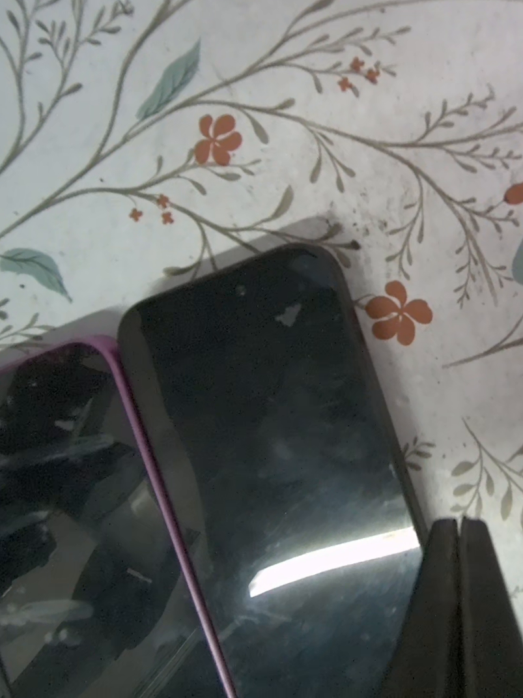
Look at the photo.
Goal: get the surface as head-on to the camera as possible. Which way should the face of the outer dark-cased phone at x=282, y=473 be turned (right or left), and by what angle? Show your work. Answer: Normal (right, down, forward): x=-0.48, y=0.16, z=-0.86
Result: turn it right by 27°
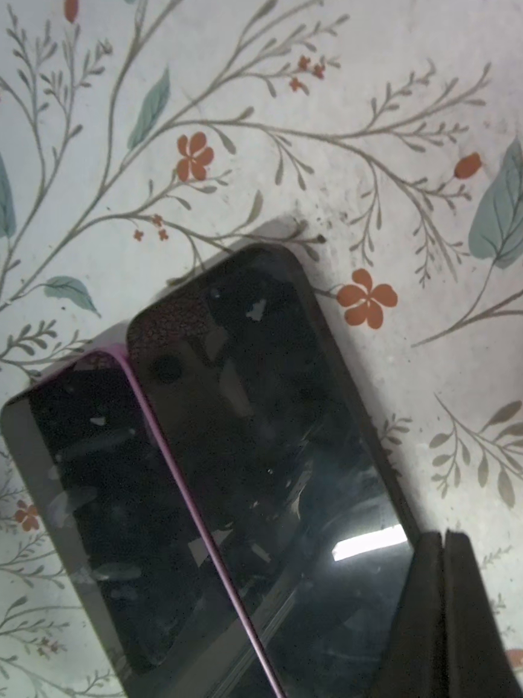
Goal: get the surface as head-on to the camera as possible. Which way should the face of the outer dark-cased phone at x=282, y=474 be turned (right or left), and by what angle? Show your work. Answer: Normal (right, down, forward): x=-0.58, y=0.18, z=-0.79
Result: turn it right by 35°
